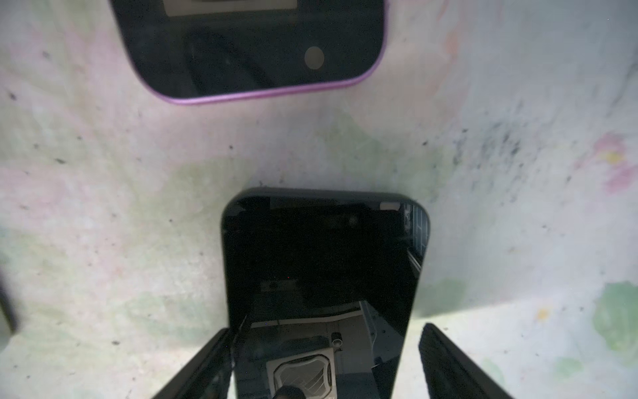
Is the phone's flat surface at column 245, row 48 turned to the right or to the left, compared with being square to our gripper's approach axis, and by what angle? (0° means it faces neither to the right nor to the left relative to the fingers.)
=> 4 degrees right
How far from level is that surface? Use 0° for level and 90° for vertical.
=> 1 degree
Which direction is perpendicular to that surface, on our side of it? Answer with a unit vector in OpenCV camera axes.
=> x=0.06, y=0.30, z=-0.95
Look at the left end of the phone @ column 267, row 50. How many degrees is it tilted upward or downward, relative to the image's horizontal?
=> 3 degrees down
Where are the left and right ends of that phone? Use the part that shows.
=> column 129, row 57 and column 384, row 44
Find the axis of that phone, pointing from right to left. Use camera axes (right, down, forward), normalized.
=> x=-1.00, y=0.08, z=-0.03
